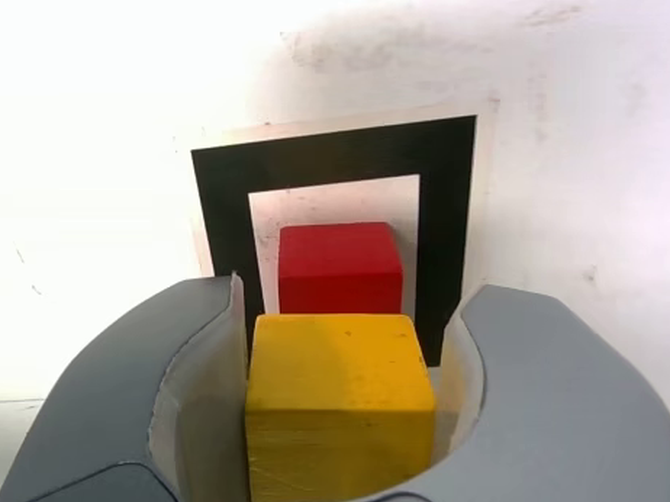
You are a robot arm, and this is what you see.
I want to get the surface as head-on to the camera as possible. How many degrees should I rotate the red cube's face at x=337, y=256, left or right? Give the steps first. Normal (right, down, forward): x=-0.01, y=-0.88, z=-0.47
Result: turn it right by 1 degree
